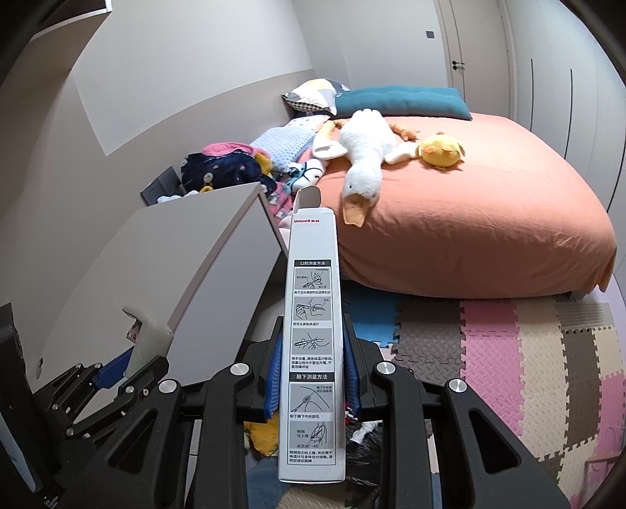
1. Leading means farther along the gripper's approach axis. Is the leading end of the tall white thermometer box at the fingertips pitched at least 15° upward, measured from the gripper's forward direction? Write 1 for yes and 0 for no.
1
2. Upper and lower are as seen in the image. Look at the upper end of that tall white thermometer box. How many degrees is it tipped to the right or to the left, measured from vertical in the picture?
1° to the right
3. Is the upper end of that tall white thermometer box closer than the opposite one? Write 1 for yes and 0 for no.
0
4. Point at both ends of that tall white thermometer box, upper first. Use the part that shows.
(315, 206) and (311, 484)
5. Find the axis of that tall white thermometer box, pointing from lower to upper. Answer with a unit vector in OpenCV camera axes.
[0.01, -0.79, 0.61]
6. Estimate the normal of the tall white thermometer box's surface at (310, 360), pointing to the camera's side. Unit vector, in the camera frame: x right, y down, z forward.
[-0.07, -0.61, -0.79]
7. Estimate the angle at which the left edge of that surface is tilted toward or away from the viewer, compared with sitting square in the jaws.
4° away from the viewer
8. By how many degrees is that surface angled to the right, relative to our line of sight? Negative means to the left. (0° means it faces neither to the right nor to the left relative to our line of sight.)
-5
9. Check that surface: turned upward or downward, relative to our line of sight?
Upward
